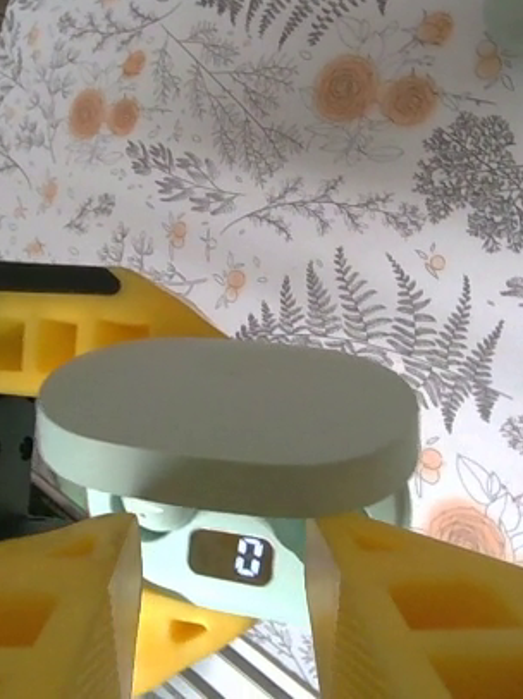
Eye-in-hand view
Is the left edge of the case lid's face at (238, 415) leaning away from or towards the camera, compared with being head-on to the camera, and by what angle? 3° away from the camera
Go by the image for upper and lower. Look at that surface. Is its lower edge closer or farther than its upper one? closer
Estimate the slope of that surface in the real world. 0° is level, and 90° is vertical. 67°
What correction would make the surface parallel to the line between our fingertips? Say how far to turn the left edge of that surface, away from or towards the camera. turn it 1° towards the camera
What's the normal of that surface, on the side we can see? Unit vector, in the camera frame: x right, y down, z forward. [-0.01, -0.89, -0.45]
